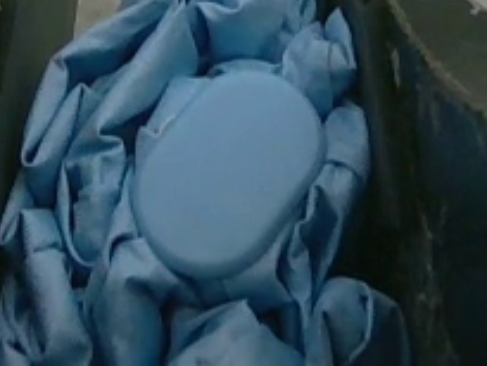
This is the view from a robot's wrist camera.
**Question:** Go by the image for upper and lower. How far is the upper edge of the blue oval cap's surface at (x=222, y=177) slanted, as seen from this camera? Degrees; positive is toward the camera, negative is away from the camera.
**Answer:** -11

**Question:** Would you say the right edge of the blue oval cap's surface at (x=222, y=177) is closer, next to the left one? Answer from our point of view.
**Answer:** No.

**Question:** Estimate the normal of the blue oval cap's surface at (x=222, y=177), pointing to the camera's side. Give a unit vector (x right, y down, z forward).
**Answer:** (0.19, -0.18, -0.96)

